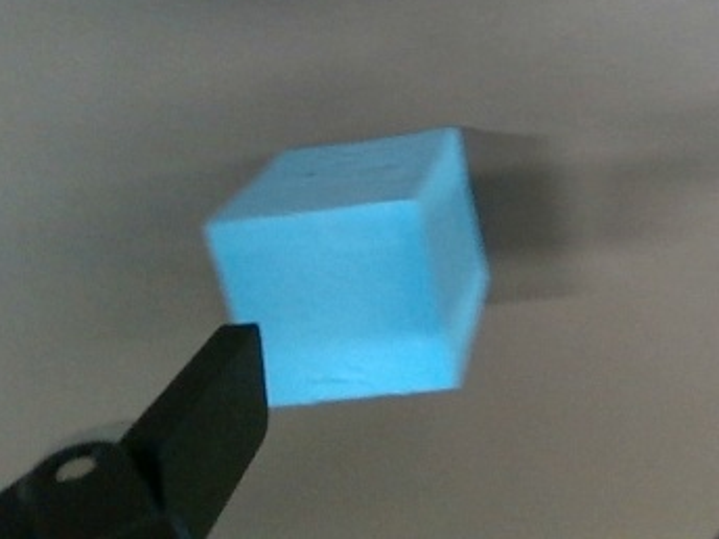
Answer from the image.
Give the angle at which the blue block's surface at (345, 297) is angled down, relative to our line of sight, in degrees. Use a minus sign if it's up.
28

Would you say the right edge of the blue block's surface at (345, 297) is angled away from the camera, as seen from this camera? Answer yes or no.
No.

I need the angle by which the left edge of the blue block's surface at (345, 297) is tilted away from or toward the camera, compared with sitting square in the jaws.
Away by 4°.

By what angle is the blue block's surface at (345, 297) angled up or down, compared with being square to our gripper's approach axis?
Down by 3°.

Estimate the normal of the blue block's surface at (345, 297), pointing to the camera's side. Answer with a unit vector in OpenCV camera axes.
(-0.27, 0.42, -0.87)

